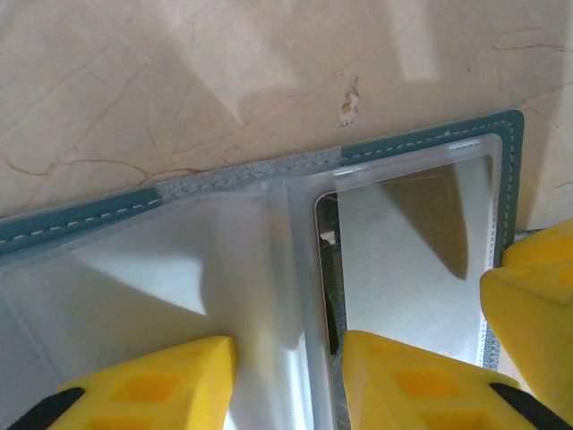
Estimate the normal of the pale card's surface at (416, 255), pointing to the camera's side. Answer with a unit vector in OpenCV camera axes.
(0.34, 0.29, -0.89)
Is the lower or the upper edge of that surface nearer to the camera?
the upper edge
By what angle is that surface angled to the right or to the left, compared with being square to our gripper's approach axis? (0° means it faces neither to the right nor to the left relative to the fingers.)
19° to the right
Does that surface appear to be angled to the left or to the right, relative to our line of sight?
to the right
